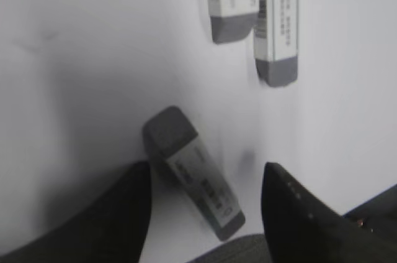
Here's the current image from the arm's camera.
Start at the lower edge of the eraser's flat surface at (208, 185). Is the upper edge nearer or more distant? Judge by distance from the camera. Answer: Nearer
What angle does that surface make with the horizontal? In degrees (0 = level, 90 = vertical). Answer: 4°
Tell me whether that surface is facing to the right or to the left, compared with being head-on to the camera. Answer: To the right
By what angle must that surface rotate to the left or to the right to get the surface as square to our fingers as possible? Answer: Turn it to the left by 25°
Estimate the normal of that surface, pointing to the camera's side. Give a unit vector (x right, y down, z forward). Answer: (0.41, 0.30, -0.86)
